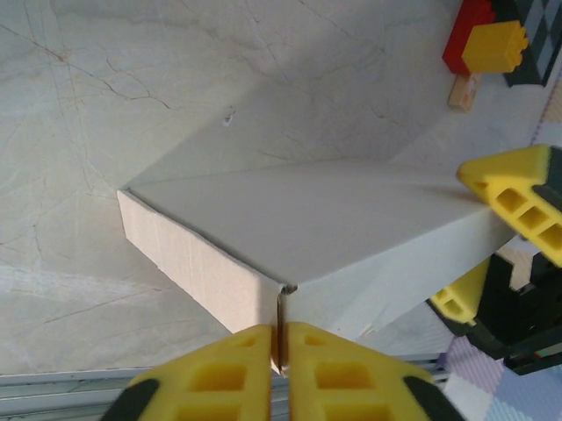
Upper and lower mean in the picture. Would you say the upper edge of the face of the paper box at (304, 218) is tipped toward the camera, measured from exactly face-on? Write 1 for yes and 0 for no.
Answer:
0
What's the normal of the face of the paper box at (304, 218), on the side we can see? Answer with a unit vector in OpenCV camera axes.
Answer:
x=0.02, y=-0.95, z=-0.32
